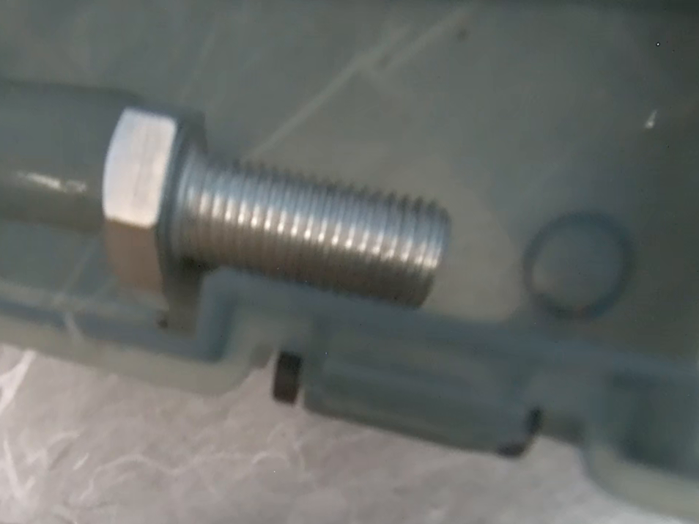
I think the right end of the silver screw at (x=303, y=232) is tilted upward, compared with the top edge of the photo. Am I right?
no
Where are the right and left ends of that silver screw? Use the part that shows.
(x=443, y=259) and (x=170, y=206)
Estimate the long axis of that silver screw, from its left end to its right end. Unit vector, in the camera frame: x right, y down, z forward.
(0.97, 0.21, 0.09)
